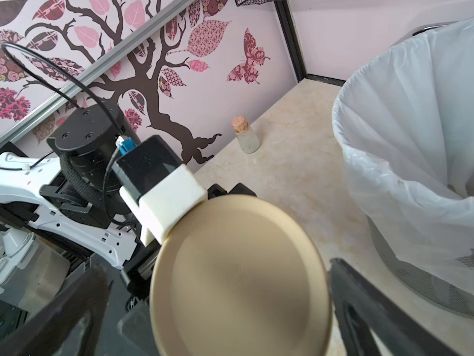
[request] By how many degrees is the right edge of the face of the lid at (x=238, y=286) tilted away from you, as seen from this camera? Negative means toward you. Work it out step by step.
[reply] Normal (right, down, forward): (-0.05, -0.50, -0.87)
Result: -3
